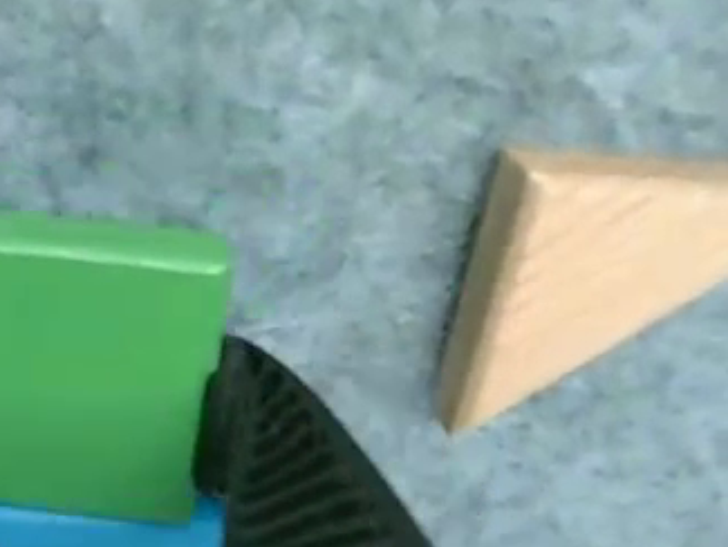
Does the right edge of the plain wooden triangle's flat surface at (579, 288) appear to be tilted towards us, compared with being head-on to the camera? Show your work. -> Normal (right, down, forward): x=0.30, y=0.56, z=-0.77
Result: nope
